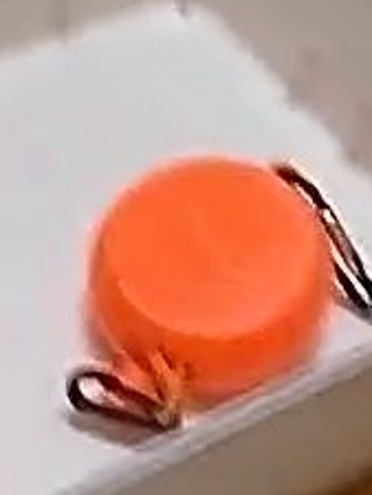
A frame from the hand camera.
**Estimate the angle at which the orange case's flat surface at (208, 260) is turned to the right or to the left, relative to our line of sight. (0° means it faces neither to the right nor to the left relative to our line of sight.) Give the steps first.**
Normal (right, down, forward): [0.02, -0.57, -0.82]
Result: Right by 3°

